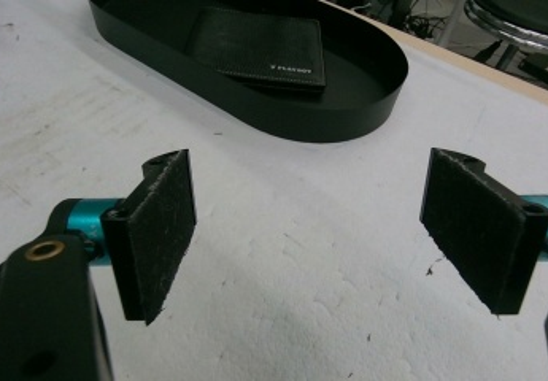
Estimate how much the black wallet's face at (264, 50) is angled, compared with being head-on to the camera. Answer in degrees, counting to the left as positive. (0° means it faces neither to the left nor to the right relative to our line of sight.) -8
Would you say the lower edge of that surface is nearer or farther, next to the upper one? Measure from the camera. Nearer
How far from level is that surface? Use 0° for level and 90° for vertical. 4 degrees
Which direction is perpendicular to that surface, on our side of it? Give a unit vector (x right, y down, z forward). [0.09, -0.57, -0.81]
